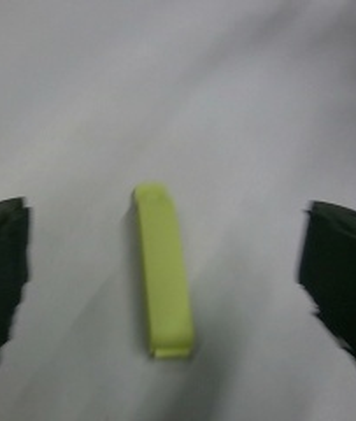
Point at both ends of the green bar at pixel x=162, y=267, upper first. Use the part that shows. x=151, y=182 and x=174, y=359
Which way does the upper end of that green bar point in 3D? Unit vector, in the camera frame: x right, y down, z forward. (-0.14, -0.86, 0.50)
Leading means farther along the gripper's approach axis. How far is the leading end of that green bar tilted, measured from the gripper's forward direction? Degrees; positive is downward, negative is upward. -42
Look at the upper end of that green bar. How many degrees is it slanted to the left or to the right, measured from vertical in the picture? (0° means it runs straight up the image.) 8 degrees to the left.
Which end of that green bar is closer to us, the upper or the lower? The lower end.
